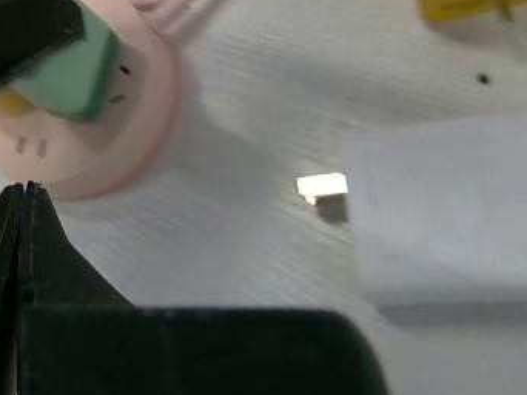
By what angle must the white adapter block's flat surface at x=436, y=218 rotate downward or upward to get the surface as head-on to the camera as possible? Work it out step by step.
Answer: Normal (right, down, forward): [-0.26, -0.24, -0.94]
Result: turn it downward by 12 degrees
